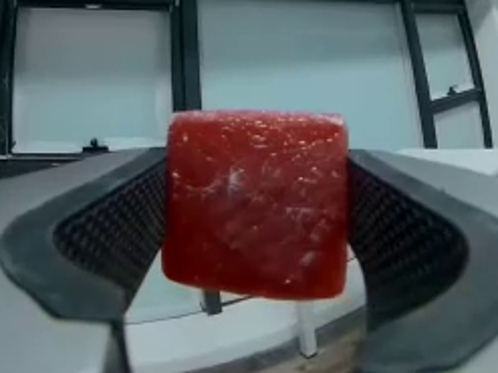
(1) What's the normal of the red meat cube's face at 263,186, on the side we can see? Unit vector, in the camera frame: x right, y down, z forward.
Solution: x=0.08, y=0.15, z=-0.99
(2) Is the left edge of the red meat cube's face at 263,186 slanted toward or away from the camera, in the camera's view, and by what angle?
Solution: toward by 7°
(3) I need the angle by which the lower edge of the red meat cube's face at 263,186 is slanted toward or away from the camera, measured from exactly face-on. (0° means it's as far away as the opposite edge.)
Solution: away by 9°
